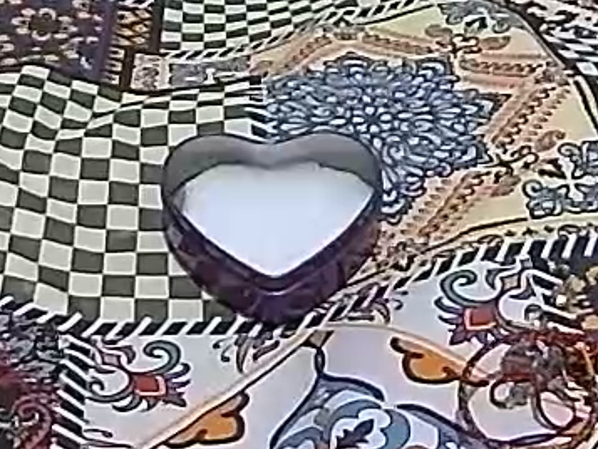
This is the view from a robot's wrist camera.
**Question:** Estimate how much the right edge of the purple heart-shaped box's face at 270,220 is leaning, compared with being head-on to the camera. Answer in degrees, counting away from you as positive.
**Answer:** -1

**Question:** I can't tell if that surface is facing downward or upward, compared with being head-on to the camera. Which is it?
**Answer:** up

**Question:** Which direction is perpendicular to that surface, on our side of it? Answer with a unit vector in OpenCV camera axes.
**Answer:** x=0.00, y=-0.70, z=-0.72

